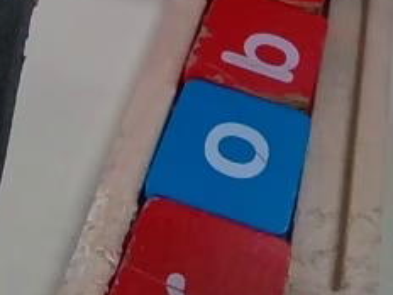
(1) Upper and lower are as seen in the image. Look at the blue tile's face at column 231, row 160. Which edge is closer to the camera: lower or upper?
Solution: lower
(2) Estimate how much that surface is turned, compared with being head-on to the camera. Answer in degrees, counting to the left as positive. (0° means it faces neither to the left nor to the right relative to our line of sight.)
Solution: -9
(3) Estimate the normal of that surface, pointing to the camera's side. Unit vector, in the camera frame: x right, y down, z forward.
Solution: [0.10, -0.53, -0.84]
